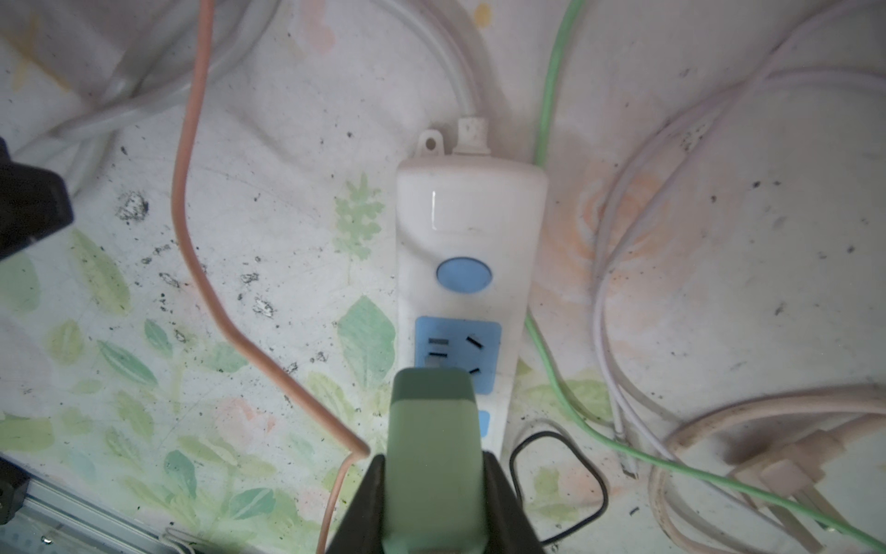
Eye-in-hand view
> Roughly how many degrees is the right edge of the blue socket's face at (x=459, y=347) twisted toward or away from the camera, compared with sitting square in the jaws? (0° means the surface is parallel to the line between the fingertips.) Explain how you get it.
Normal (right, down, forward): (-0.04, 0.35, -0.93)
Line between the fingertips: (1.00, 0.00, 0.04)
Result: toward the camera by 4 deg
